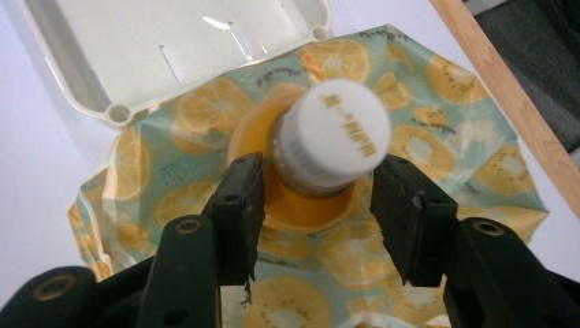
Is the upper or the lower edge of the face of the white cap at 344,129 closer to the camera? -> The lower edge
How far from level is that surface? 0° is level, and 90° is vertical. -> 9°
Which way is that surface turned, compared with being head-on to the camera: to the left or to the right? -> Right
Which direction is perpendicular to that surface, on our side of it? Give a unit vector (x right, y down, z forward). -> (0.10, -0.15, -0.98)
